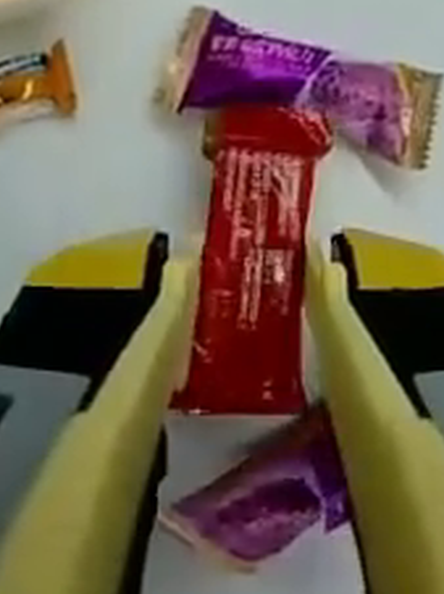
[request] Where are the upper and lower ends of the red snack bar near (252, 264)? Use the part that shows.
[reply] (264, 108) and (240, 417)
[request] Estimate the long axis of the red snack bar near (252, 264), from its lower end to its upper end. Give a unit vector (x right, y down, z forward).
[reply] [0.09, -0.99, 0.05]
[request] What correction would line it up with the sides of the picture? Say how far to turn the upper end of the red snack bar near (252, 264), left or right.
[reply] turn it 4 deg left
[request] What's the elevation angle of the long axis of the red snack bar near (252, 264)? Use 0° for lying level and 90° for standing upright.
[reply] 1 deg
